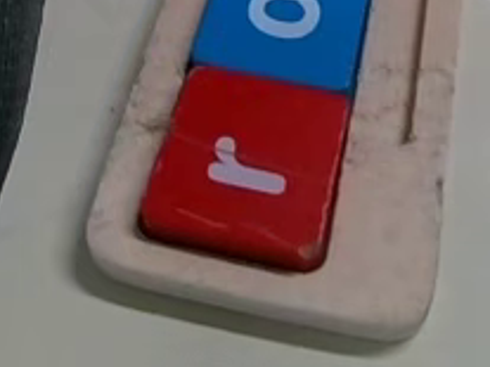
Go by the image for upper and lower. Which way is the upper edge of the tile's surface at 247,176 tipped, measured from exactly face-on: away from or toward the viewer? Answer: Away from the viewer
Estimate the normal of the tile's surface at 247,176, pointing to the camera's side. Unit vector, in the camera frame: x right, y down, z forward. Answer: x=0.00, y=-0.42, z=-0.91
